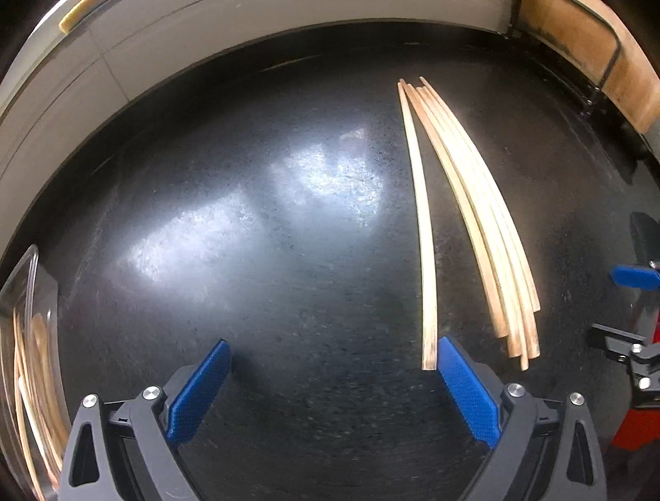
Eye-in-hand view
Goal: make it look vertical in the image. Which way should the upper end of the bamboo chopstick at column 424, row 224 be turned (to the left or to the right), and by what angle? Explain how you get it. Ends: upper column 399, row 82; lower column 428, row 369
Result: Turn it to the right by 6°
